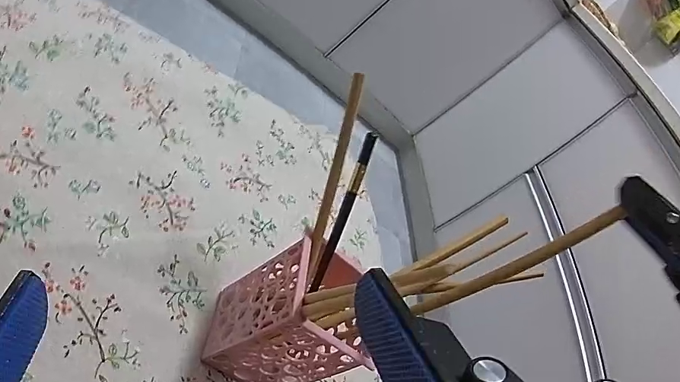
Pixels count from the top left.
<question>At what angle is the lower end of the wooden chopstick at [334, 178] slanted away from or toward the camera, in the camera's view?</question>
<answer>13 deg away from the camera</answer>
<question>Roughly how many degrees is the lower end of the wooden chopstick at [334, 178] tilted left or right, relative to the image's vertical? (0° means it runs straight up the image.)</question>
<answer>15 deg left</answer>
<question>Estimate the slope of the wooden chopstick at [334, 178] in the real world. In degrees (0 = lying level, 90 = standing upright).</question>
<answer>49 deg</answer>
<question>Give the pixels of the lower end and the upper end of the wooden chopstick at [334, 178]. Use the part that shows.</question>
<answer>[304, 282] and [359, 73]</answer>
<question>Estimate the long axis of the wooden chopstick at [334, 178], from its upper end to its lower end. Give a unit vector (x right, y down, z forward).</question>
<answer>[-0.26, 0.94, 0.24]</answer>
